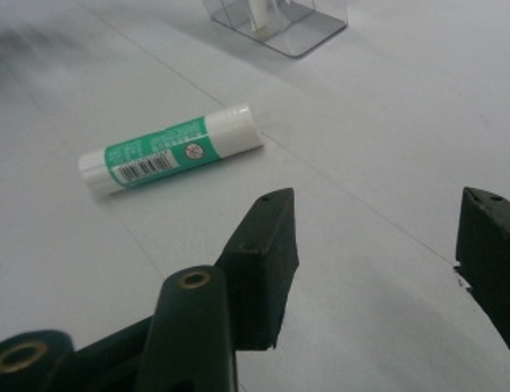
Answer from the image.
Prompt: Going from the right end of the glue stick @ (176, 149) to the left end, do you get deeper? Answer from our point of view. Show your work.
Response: Ends: left (85, 181); right (254, 122)
Axis, right to left (right, down, forward): x=-0.93, y=0.34, z=0.15
Result: yes

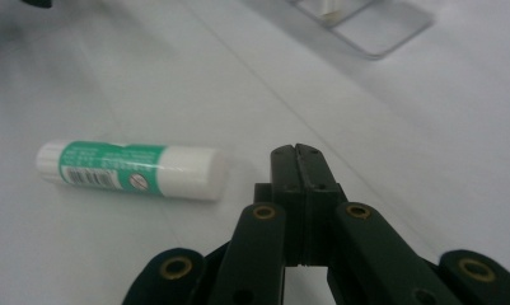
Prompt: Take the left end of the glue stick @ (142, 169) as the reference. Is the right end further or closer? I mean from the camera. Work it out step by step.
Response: Ends: right (226, 177); left (36, 159)
Axis, left to right (right, down, forward): x=0.97, y=0.07, z=-0.24
Result: closer

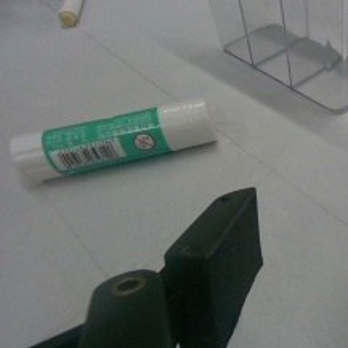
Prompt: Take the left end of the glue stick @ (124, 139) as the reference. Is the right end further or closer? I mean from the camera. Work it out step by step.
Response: Ends: right (210, 120); left (15, 162)
Axis, left to right (right, down, forward): x=0.95, y=-0.26, z=-0.17
Result: closer

